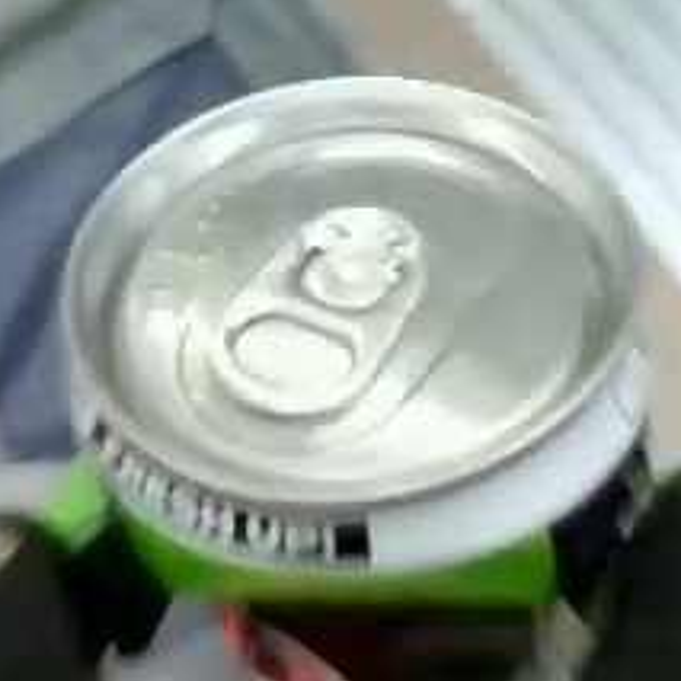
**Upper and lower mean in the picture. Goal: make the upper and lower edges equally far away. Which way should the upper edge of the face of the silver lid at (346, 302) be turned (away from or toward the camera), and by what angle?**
turn it toward the camera by 30 deg

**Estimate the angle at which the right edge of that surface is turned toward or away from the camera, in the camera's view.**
toward by 4 deg

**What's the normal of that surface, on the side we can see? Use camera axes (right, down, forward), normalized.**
[-0.07, -0.48, -0.88]

